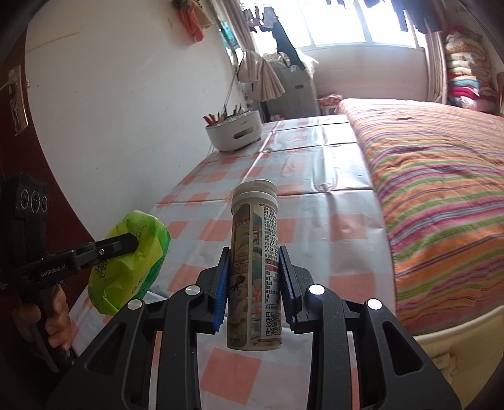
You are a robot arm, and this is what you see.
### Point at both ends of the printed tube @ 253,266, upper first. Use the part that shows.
255,179 and 251,351

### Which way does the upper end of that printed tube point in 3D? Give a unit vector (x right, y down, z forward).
[0.02, -0.80, 0.60]

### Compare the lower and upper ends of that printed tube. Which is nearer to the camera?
Lower.

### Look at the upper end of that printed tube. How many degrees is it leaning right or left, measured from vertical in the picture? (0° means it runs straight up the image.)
1 degree right.

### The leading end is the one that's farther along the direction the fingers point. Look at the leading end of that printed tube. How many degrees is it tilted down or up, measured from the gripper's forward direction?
39 degrees up.

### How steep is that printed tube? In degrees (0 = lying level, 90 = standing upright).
17 degrees.

